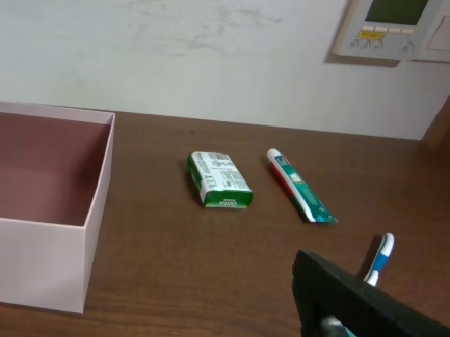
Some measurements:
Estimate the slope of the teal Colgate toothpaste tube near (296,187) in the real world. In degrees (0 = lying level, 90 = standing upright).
5 degrees
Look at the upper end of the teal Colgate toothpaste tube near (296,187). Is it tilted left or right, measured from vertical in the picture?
Left
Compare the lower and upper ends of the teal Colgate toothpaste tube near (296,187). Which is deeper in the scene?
The upper end
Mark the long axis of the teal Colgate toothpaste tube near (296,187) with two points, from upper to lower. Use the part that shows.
(269,150) and (325,227)
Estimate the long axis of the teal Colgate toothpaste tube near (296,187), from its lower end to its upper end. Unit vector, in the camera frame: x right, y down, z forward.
x=-0.28, y=-0.61, z=0.74
